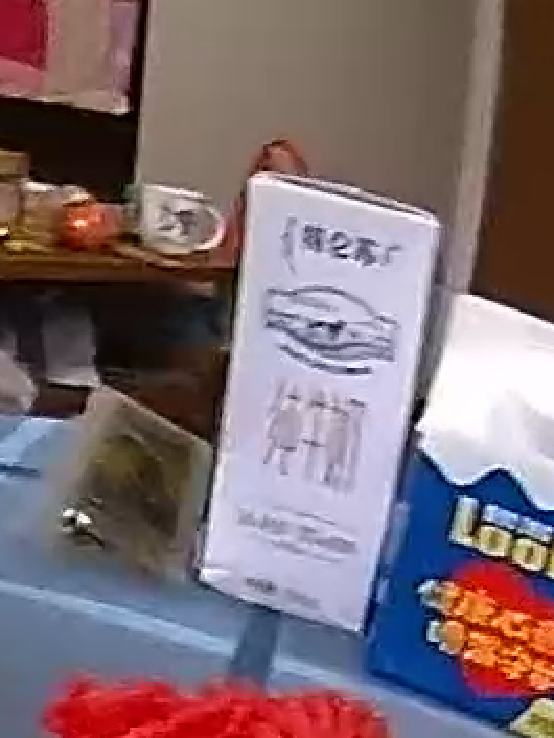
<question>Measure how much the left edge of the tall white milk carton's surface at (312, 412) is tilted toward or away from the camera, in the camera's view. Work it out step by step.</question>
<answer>Normal (right, down, forward): [-0.11, 0.16, -0.98]
Result: Away by 5 deg.</answer>
